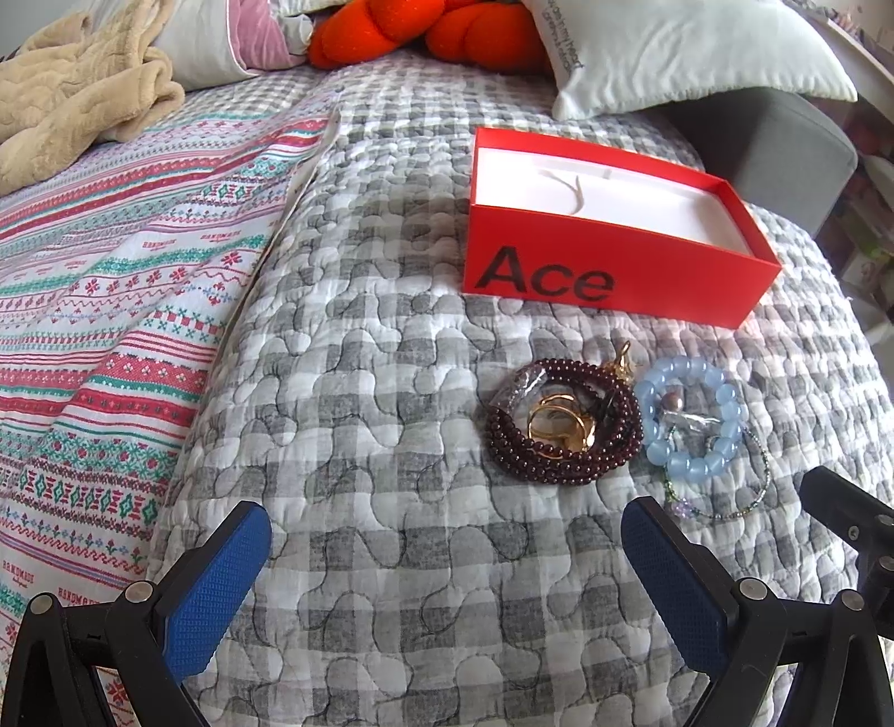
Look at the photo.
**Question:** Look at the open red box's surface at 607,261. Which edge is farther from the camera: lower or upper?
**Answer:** lower

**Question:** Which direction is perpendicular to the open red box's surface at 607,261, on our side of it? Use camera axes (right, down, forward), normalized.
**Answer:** [-0.09, 0.83, -0.56]

